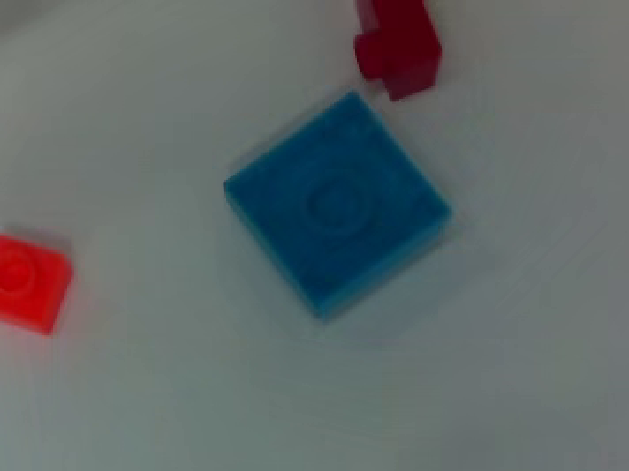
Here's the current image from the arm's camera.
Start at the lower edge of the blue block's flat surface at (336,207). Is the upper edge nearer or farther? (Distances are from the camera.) Farther.
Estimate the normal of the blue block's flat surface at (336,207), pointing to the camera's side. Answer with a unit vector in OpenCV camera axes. (0.04, -0.30, -0.95)
